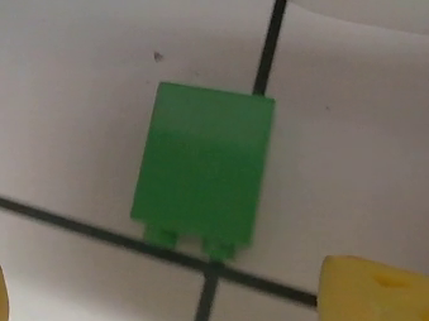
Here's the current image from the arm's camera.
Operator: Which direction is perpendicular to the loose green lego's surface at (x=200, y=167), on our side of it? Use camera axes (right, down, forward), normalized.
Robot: x=-0.10, y=-0.15, z=-0.98
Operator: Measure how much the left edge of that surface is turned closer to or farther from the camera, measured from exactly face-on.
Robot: 7 deg farther.
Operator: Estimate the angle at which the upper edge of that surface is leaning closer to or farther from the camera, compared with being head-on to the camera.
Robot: 8 deg farther.
